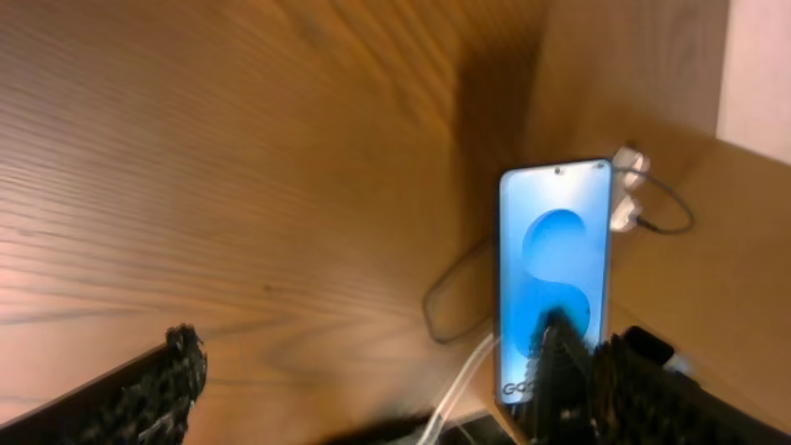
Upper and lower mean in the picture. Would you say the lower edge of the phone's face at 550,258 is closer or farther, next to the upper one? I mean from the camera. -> farther
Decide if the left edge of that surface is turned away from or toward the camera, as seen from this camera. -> toward
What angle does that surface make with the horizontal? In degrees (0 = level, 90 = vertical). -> 36°
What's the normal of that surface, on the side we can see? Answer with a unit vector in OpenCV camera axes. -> [0.17, 0.26, -0.95]
